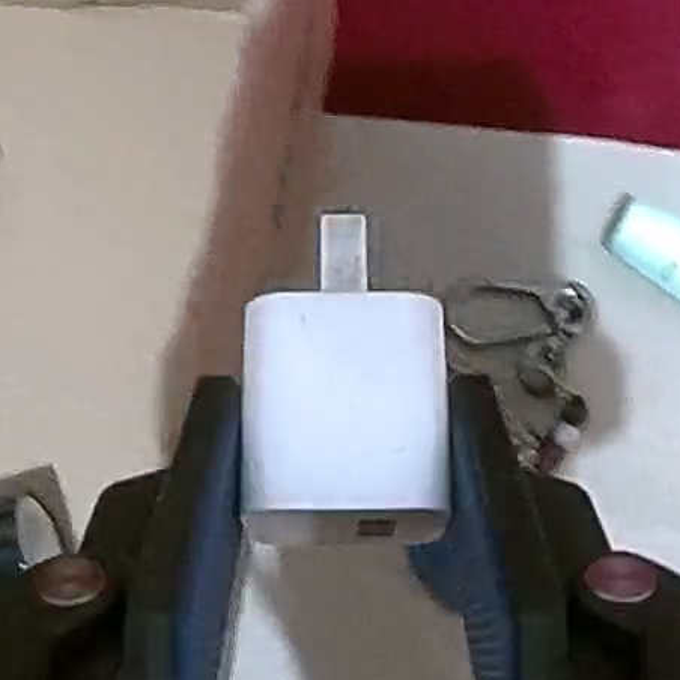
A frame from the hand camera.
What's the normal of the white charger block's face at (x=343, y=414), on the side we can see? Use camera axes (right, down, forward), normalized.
[0.05, -0.34, -0.94]
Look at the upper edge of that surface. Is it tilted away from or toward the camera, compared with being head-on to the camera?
Away.
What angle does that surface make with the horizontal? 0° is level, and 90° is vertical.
10°.
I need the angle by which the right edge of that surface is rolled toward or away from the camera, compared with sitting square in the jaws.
Away by 3°.
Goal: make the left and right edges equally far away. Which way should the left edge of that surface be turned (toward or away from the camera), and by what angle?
Turn it away from the camera by 3°.
